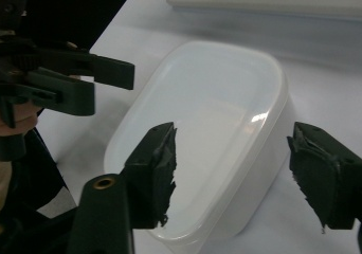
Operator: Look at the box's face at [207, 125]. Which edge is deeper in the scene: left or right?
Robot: left
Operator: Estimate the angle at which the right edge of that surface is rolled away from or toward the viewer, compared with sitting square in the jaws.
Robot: 30° toward
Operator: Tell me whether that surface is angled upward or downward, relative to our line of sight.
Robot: up
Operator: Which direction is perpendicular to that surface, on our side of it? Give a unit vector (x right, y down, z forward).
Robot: (-0.59, -0.39, -0.70)
